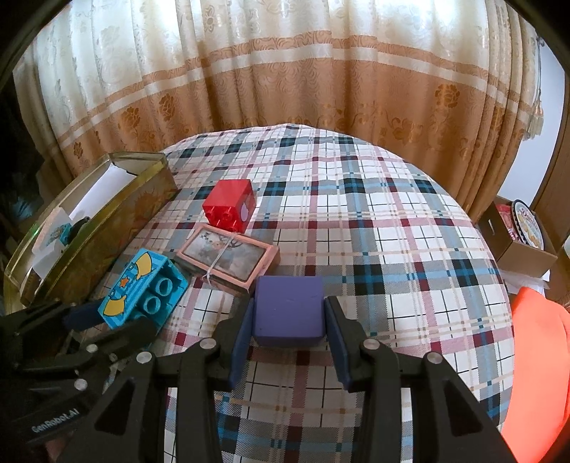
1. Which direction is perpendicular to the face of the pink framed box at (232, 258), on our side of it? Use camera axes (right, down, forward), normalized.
x=-0.10, y=-0.64, z=-0.76
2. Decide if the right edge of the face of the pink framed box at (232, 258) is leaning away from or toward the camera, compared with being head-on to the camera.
Toward the camera.
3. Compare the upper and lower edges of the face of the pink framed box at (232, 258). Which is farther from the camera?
The upper edge.
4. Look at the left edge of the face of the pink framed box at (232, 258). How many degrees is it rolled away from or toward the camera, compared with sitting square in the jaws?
6 degrees away from the camera.
